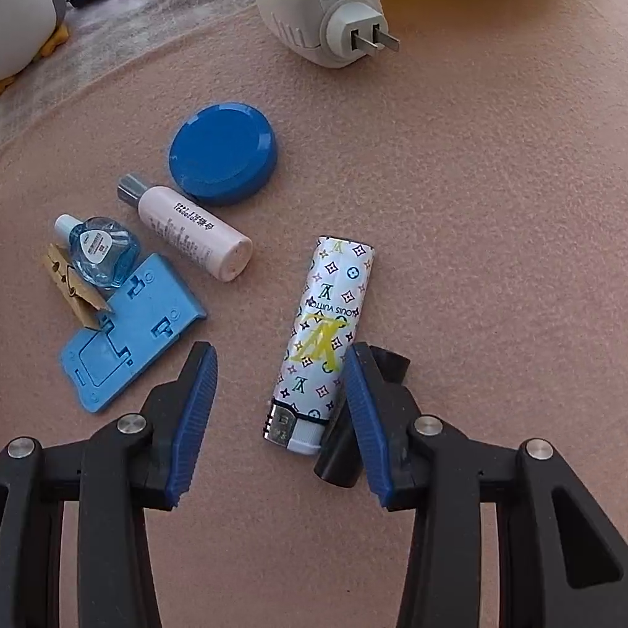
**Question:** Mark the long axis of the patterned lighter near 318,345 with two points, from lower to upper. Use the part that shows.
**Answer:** 284,450 and 348,239

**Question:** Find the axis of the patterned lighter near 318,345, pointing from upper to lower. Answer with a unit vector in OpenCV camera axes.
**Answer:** x=-0.28, y=0.96, z=-0.07

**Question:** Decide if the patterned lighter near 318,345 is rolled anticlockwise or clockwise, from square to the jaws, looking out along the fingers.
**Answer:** Clockwise

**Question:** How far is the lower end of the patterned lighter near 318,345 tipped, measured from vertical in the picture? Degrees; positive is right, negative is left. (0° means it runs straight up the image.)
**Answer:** -17

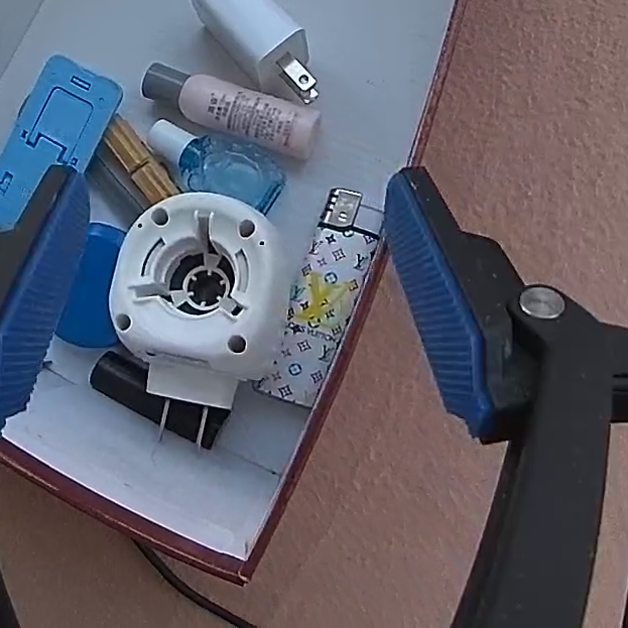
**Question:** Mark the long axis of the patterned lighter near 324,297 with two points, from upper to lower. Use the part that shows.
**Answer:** 361,193 and 283,400

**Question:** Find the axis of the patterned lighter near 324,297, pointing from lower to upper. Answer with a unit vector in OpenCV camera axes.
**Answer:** x=0.34, y=-0.94, z=0.04

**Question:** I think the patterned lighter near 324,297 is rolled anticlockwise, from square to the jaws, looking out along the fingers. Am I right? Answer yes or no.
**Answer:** No

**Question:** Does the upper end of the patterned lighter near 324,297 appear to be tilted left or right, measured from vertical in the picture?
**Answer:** Right

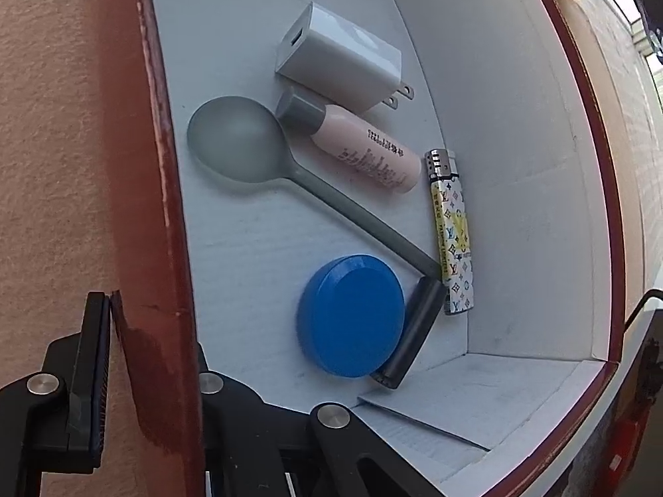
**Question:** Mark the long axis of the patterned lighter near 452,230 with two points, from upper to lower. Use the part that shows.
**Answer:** 436,149 and 460,313

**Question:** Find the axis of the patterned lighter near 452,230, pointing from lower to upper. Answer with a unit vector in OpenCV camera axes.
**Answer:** x=-0.13, y=-0.99, z=0.10

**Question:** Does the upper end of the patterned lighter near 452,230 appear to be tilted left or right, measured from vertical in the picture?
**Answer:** Left

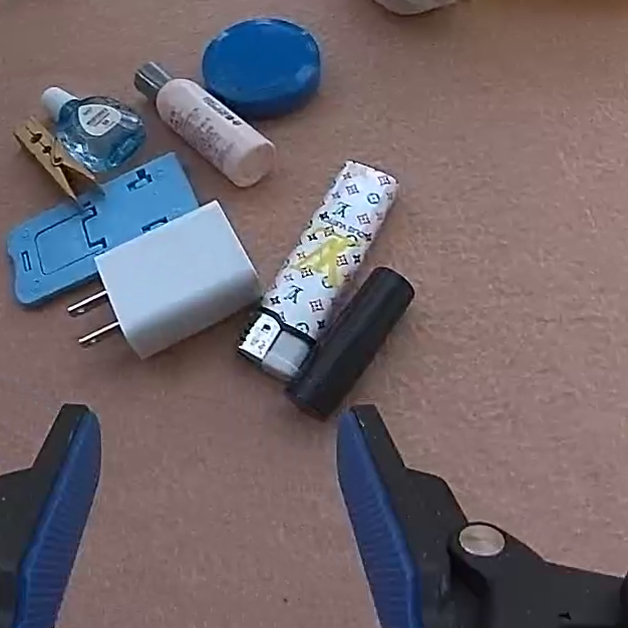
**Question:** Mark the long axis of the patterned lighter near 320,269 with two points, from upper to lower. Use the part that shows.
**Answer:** 374,166 and 263,371

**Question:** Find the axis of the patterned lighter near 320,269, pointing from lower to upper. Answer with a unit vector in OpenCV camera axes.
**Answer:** x=0.46, y=-0.84, z=0.29

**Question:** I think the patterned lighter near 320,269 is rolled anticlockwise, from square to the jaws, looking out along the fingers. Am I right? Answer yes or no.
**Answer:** No

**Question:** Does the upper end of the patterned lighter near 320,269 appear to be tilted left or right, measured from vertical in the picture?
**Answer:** Right

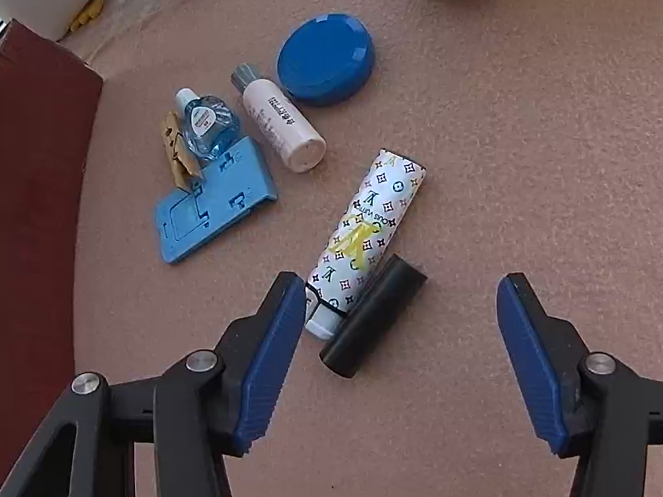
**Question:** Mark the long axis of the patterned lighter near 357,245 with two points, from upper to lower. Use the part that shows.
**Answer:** 405,157 and 309,332

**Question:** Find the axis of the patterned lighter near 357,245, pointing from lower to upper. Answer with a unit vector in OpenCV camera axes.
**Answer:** x=0.48, y=-0.87, z=-0.09

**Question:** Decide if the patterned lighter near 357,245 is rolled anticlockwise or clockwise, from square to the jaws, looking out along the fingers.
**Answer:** Clockwise

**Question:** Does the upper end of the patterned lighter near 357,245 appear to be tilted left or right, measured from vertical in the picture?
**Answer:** Right

